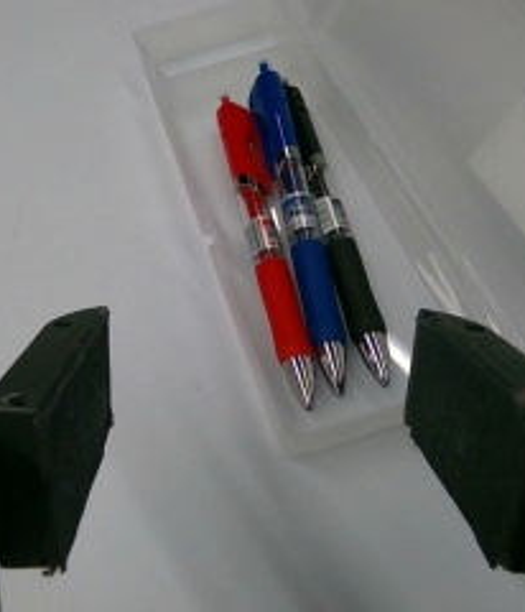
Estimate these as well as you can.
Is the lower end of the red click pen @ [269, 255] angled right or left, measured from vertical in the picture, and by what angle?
Right by 14°
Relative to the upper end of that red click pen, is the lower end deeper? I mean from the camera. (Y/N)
N
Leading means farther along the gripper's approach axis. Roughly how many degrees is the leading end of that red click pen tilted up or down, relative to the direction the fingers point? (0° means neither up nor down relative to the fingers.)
Up by 40°
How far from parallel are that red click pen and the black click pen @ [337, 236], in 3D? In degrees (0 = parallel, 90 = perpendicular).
1°
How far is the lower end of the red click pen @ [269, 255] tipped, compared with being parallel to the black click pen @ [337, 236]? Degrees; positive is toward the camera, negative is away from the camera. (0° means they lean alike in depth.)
-1
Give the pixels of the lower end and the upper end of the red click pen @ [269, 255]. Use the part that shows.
[307, 409] and [229, 96]
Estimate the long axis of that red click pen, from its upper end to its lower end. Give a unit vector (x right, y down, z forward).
x=0.19, y=0.84, z=-0.51
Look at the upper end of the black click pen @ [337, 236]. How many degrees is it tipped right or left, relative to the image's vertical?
Left by 18°
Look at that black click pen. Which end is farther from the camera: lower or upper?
The upper end
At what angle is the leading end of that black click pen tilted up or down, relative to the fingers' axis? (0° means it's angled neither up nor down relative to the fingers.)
Up by 40°
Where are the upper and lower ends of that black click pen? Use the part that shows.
[287, 84] and [384, 384]
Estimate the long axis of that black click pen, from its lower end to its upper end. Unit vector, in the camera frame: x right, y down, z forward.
x=-0.18, y=-0.84, z=0.52
